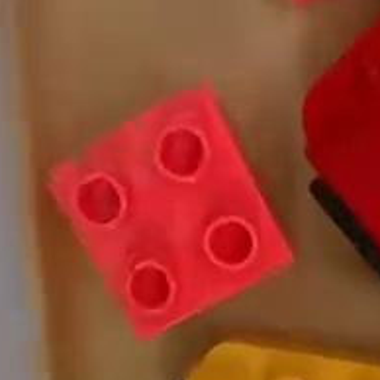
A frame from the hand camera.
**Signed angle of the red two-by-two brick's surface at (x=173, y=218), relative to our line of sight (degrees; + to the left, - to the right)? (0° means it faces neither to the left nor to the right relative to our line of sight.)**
17

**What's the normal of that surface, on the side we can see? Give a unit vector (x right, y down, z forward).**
x=-0.27, y=0.02, z=-0.96

